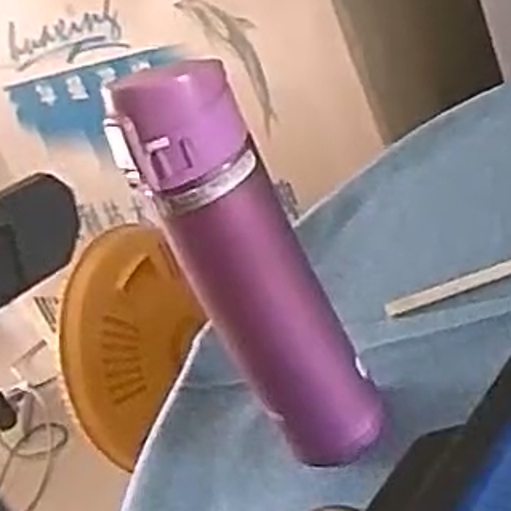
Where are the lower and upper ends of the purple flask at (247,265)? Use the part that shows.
(357,460) and (158,60)

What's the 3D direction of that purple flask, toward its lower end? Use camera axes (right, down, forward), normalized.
x=0.41, y=0.81, z=0.43

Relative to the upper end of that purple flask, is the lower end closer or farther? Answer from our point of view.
farther

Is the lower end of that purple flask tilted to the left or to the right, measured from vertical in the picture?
right

